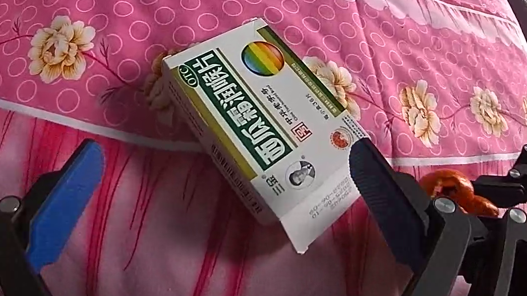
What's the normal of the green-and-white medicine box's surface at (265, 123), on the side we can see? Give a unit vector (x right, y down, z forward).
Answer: [0.24, -0.34, -0.91]
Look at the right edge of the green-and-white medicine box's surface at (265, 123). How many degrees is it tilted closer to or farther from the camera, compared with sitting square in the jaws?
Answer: Farther from the camera by 8 degrees
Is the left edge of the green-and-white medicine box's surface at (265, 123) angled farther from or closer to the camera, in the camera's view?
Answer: Closer to the camera
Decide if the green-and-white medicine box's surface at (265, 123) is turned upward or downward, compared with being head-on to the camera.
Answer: Upward
